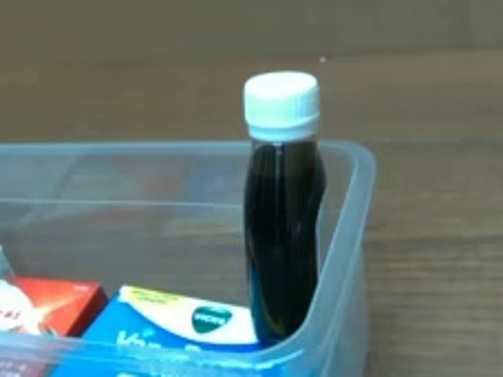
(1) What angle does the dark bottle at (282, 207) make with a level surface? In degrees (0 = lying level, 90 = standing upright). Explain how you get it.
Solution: Ends: upper (285, 73); lower (279, 345)
Axis, lower to upper (right, down, forward): (0.01, -0.97, -0.25)
Up: (-0.19, -0.83, -0.53)
Result: 68 degrees
